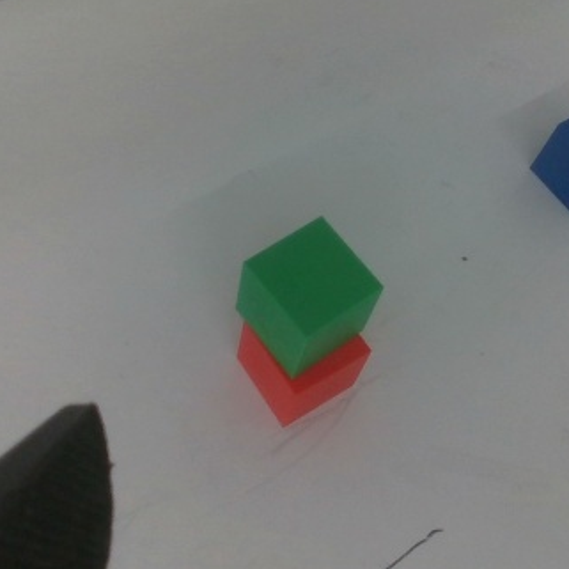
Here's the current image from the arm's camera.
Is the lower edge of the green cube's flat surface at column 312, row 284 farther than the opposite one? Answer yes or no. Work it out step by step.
Normal (right, down, forward): (0.12, -0.41, -0.90)
Result: No

